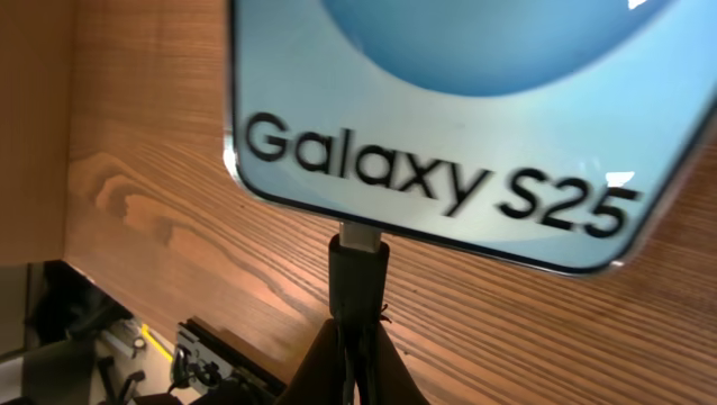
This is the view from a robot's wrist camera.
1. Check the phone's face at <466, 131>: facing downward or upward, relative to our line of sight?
Downward
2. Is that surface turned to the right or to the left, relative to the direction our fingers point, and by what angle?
To the left by 15°
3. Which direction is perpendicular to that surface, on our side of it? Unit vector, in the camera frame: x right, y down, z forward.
(-0.26, 0.32, -0.91)
